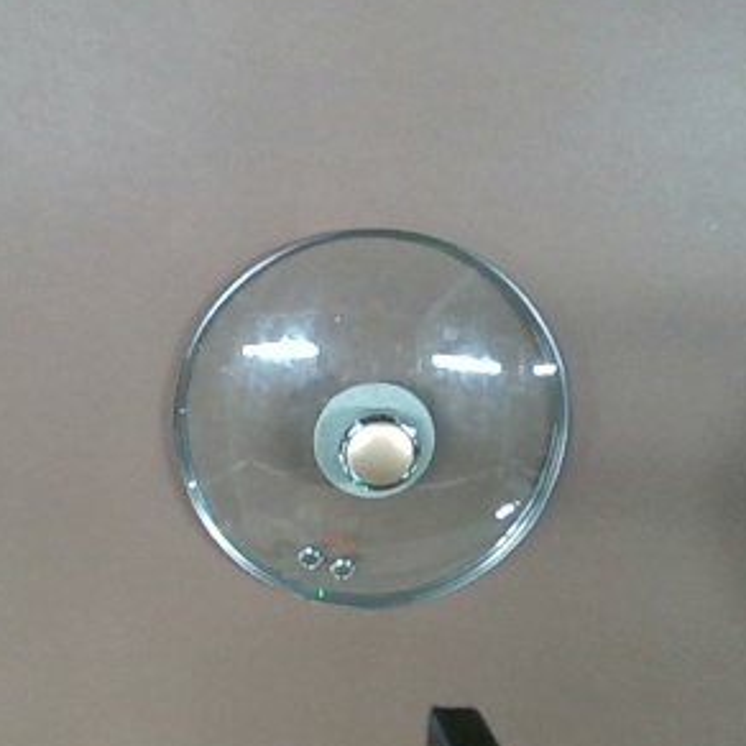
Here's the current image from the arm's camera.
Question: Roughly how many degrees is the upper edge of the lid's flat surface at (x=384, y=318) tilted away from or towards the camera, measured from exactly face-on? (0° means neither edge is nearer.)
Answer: 8 deg towards

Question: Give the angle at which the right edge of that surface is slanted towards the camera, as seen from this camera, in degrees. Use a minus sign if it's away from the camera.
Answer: -8

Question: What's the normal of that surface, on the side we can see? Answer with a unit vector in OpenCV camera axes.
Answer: (0.12, 0.19, -0.97)

